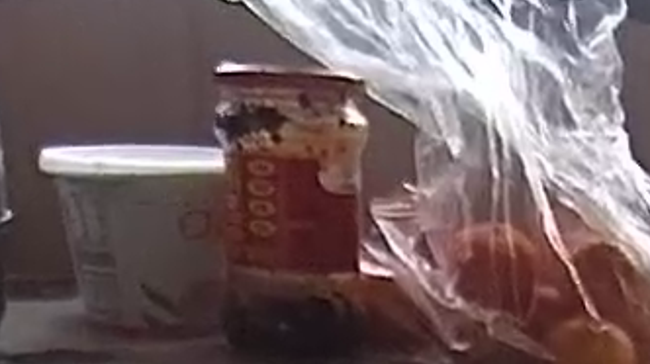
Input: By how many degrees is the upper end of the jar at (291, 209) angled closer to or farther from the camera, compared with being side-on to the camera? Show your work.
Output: Ends: upper (285, 66); lower (294, 353)
Axis, lower to upper (right, down, forward): [0.02, -1.00, -0.09]
Result: 7° closer
